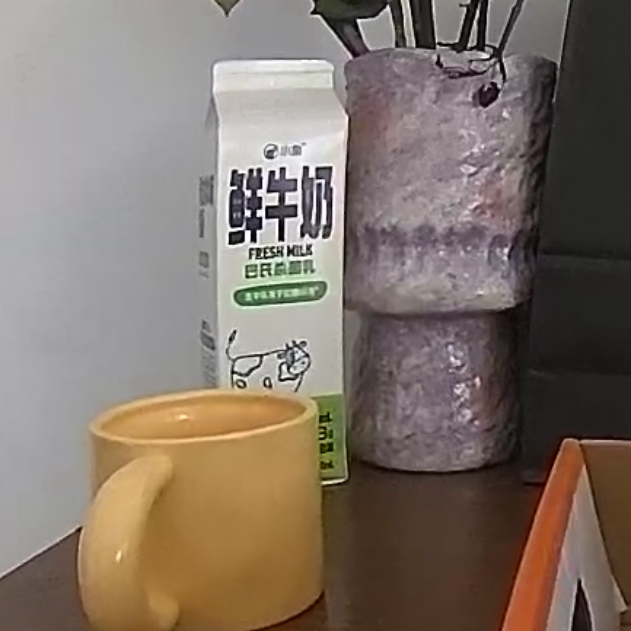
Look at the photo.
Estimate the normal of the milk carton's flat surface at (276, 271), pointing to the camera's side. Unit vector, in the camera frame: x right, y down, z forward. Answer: [0.24, 0.09, -0.97]
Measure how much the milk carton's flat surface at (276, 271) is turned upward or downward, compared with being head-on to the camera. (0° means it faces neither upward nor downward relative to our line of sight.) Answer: Down by 3°.
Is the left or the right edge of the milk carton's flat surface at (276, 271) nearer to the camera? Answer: Left.
